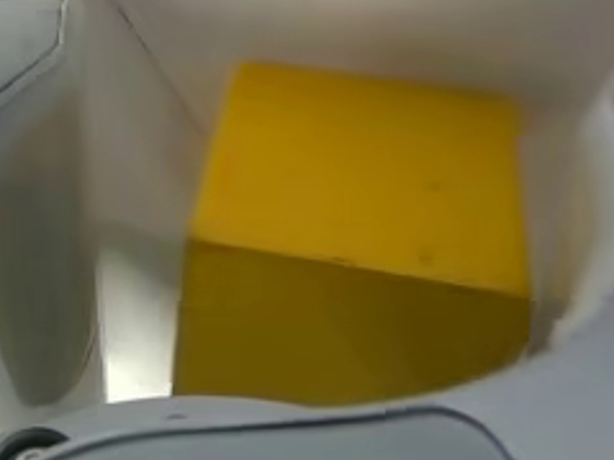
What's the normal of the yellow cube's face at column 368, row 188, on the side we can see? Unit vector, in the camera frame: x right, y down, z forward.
[0.15, -0.74, -0.65]
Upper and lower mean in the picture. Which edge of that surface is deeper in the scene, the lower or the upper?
upper
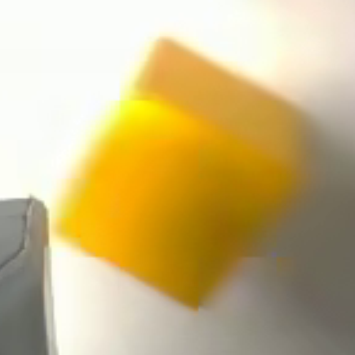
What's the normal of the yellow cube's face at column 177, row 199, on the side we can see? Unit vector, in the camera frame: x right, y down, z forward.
[-0.11, 0.40, -0.91]
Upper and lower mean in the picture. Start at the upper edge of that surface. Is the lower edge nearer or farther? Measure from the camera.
farther
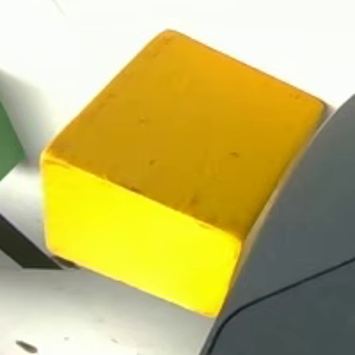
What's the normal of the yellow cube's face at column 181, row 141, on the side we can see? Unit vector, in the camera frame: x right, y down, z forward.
[0.06, -0.52, -0.85]
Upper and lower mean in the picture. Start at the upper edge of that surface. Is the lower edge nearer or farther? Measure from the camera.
nearer
